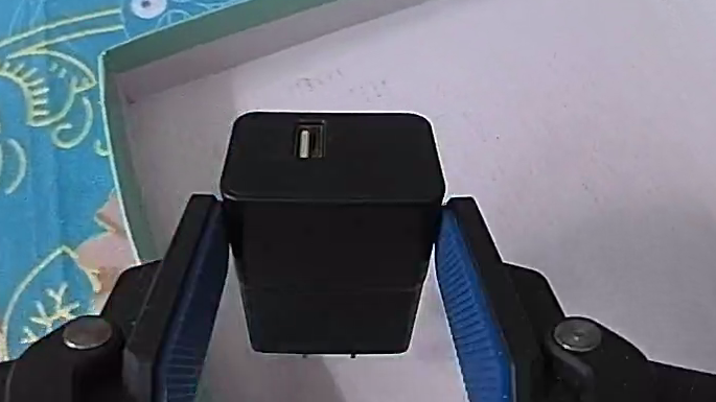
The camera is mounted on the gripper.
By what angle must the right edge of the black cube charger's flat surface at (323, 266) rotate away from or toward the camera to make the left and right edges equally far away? Turn it 3° away from the camera.
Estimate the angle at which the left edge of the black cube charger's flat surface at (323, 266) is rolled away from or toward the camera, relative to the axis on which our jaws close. 2° away.
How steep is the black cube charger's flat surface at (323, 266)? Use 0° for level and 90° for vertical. 66°.
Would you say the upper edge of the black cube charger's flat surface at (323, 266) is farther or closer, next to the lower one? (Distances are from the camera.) Closer.
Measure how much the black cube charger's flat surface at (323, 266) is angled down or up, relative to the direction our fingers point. 14° down.
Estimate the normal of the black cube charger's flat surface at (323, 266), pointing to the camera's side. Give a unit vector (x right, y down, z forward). [0.01, 0.69, -0.72]
